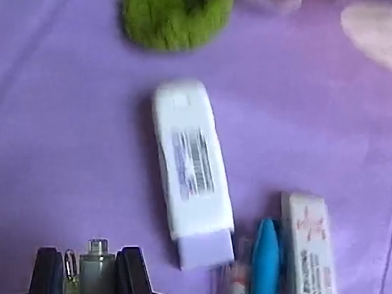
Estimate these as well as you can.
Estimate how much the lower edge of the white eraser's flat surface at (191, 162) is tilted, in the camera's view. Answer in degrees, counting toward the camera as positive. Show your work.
Normal (right, down, forward): x=0.03, y=-0.51, z=-0.86
Result: 29
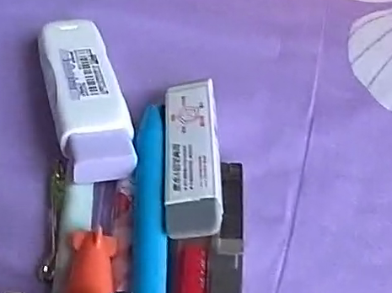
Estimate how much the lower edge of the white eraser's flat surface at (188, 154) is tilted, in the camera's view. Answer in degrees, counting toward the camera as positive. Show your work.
Normal (right, down, forward): x=-0.15, y=-0.60, z=-0.79
Result: 36
